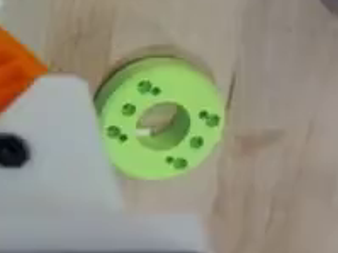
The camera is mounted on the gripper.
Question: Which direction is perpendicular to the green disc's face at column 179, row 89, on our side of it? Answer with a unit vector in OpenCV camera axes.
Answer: x=0.39, y=0.47, z=-0.79

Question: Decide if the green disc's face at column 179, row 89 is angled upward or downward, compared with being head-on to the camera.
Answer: down

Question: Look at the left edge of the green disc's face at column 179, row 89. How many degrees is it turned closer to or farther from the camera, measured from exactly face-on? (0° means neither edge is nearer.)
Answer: closer by 27 degrees

